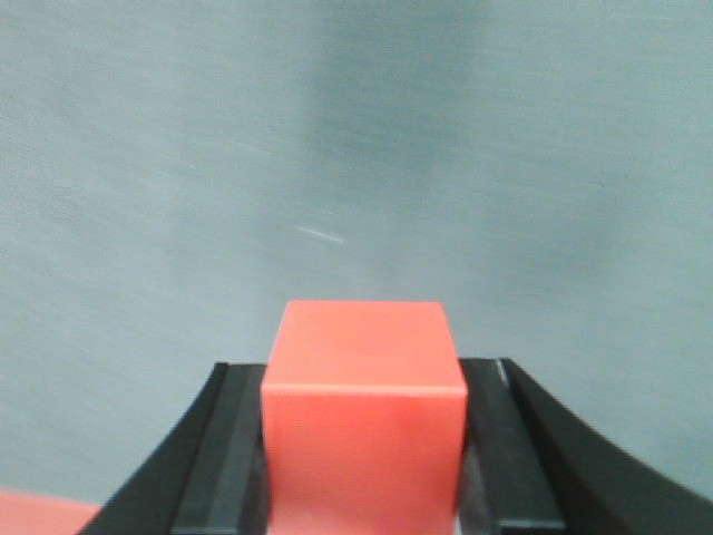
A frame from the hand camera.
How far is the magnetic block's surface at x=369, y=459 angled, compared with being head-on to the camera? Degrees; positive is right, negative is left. 3
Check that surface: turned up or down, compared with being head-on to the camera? Down
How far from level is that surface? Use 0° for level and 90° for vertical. 13°
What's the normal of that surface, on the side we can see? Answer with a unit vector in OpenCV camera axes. [0.01, 0.38, -0.93]
